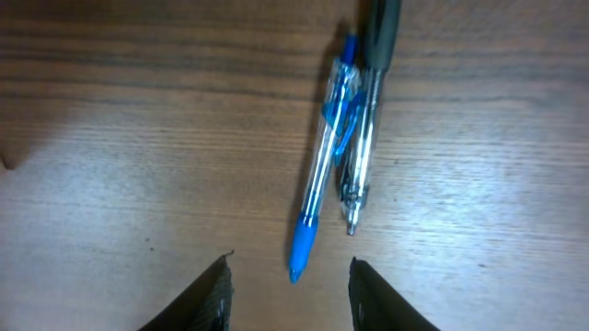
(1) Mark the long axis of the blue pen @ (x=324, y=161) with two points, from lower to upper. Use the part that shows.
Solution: (x=291, y=282) and (x=358, y=36)
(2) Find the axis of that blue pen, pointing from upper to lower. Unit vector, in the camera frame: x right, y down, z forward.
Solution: (-0.18, 0.85, 0.49)
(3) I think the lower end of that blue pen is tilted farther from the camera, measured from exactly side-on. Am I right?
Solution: yes
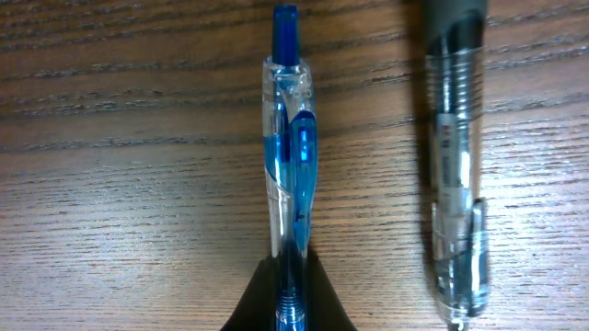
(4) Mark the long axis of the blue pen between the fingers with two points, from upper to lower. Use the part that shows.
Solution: (x=285, y=5) and (x=293, y=330)
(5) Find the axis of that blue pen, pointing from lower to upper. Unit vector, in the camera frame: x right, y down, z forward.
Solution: (-0.02, -0.96, -0.29)
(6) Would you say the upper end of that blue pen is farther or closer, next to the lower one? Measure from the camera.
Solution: closer
